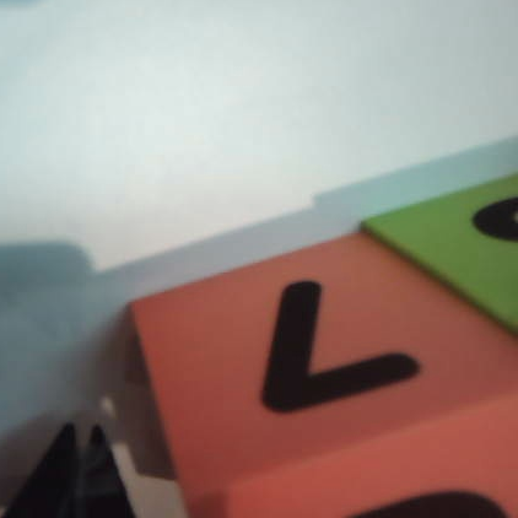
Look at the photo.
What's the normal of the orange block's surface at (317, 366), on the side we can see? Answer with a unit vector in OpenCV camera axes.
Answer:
[-0.18, -0.88, -0.44]
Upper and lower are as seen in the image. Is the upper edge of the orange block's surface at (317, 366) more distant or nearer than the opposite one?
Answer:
More distant
